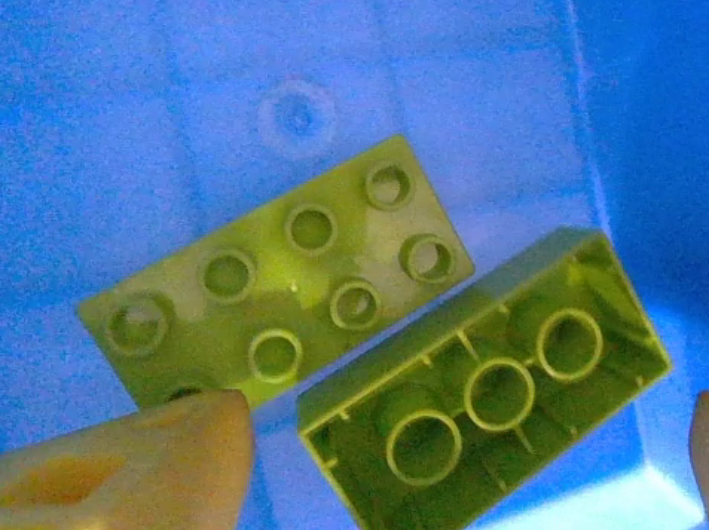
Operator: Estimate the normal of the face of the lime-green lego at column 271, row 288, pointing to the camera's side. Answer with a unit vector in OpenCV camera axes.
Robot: (0.16, 0.09, -0.98)
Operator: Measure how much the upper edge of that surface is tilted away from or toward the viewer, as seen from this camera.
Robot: 7° toward the viewer
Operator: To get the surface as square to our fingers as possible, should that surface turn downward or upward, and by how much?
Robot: turn it 27° downward
